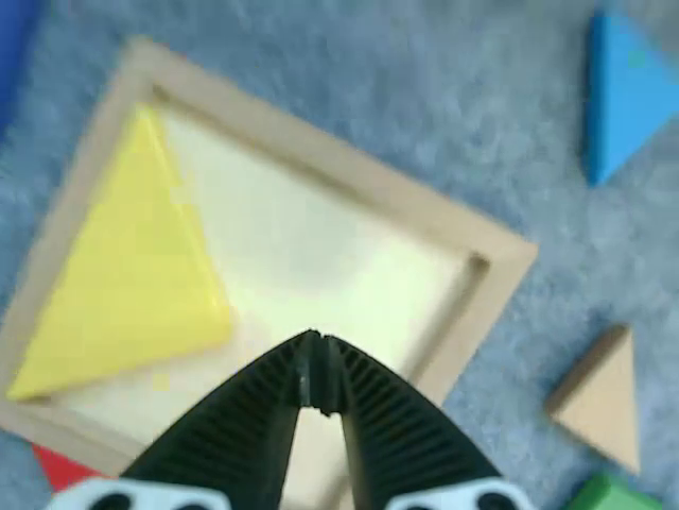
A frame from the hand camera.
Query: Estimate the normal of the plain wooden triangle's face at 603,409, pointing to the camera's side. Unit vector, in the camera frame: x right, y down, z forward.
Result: (-0.01, 0.18, -0.98)
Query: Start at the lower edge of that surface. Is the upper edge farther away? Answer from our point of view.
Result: no
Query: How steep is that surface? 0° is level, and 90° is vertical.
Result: 3 degrees
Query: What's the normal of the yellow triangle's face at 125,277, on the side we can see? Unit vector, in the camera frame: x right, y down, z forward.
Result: (-0.03, 0.18, -0.98)
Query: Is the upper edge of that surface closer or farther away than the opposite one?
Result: closer
